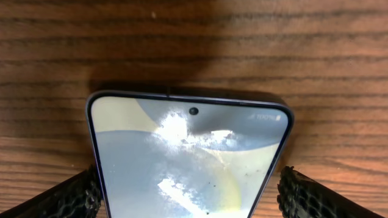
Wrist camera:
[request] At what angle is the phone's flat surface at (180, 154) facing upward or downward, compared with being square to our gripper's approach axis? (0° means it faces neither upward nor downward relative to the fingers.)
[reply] 3 degrees down
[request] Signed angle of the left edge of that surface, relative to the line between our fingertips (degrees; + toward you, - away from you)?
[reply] 1
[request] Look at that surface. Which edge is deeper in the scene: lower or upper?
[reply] lower
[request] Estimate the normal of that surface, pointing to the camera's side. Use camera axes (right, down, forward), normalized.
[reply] [0.02, 0.49, -0.87]
